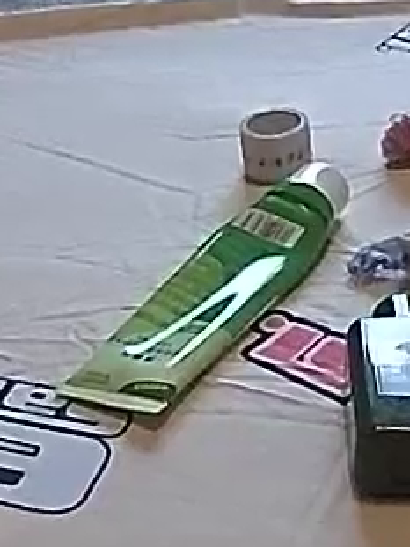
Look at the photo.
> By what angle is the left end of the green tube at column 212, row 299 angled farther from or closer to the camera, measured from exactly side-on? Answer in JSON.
{"direction": "closer", "degrees": 42}
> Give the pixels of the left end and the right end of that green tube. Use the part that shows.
column 87, row 421 and column 339, row 178
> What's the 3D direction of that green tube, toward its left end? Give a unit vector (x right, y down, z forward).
x=-0.55, y=0.51, z=-0.67
